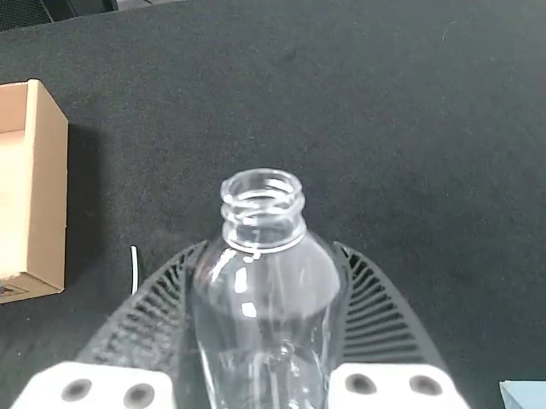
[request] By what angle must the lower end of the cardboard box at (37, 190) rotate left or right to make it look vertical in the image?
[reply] turn it 1 degree left
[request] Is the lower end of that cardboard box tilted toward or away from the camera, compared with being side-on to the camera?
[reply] toward the camera
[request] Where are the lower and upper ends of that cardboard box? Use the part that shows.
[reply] (38, 298) and (35, 79)
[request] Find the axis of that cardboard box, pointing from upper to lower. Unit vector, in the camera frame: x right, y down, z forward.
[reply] [0.28, 0.87, -0.42]
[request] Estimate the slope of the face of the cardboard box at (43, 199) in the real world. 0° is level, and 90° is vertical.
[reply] 90 degrees
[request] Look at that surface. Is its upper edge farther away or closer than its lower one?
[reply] farther away
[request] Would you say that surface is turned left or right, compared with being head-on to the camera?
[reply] right
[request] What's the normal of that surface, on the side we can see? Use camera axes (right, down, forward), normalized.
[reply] [0.98, -0.19, 0.08]
